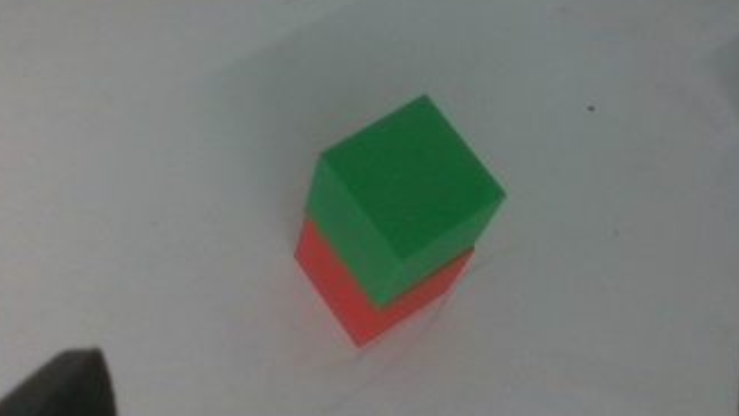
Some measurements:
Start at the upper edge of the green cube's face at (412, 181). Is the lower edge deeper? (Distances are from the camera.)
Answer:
no
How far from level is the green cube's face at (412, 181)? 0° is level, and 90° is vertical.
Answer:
9°
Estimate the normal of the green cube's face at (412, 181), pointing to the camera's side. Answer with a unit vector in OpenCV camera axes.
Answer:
[0.09, -0.33, -0.94]
